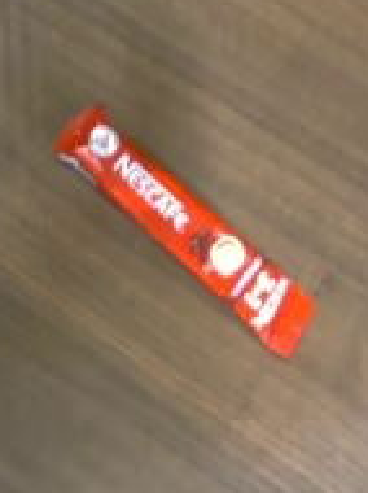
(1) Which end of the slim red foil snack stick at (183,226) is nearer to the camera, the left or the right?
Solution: the left end
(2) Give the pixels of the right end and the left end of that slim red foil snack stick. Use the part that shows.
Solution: (306,336) and (69,124)
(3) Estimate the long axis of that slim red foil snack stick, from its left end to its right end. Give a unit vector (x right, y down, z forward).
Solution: x=0.73, y=0.64, z=0.22
